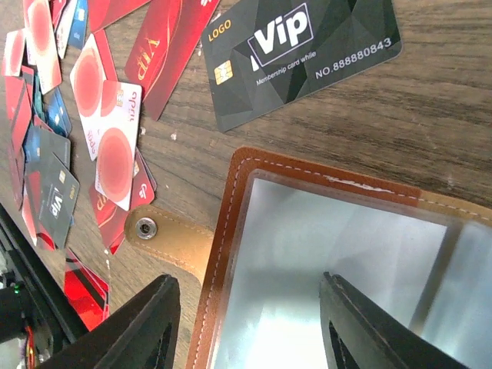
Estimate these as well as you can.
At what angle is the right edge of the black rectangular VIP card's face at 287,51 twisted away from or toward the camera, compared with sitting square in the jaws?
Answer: Toward by 39°
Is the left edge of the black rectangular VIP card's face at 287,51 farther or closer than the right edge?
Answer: Farther
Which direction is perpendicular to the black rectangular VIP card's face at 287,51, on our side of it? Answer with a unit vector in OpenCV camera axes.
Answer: x=-0.64, y=0.06, z=-0.76
